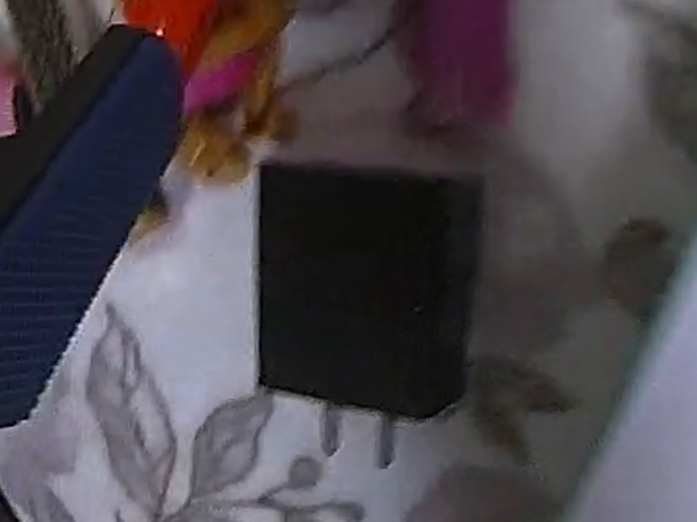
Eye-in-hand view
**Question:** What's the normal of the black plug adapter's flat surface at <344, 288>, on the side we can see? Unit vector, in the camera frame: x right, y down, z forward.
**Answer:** [-0.38, 0.15, -0.91]

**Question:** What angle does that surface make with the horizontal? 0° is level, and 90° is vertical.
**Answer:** 7°

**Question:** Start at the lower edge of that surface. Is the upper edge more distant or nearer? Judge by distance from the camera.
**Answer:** Nearer

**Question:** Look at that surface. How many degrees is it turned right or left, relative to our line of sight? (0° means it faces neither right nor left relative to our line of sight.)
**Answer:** Left by 23°

